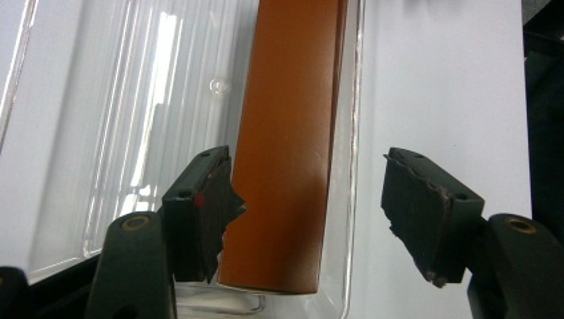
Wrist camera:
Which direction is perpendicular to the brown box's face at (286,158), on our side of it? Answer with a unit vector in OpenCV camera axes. [0.03, -0.16, -0.99]
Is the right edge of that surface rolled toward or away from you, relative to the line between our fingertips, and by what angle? Away by 2°
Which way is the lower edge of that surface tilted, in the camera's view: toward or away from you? Toward
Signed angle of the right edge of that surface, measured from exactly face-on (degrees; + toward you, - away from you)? -2
